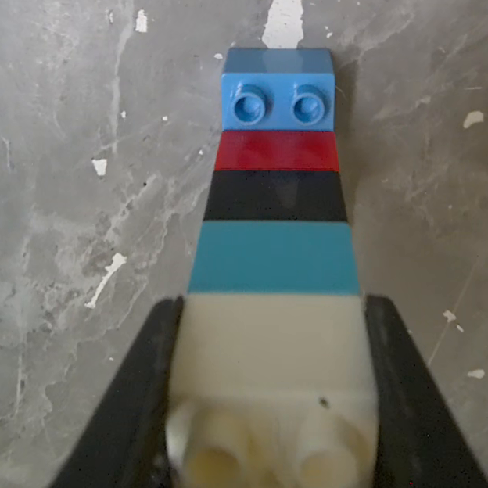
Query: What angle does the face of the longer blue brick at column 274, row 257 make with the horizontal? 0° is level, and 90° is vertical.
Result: 88°
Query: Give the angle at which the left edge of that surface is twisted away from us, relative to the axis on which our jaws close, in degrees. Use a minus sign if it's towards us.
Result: 0
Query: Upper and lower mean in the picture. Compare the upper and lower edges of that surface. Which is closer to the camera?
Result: lower
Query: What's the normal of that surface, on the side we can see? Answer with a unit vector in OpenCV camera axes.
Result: x=-0.02, y=-0.79, z=-0.61
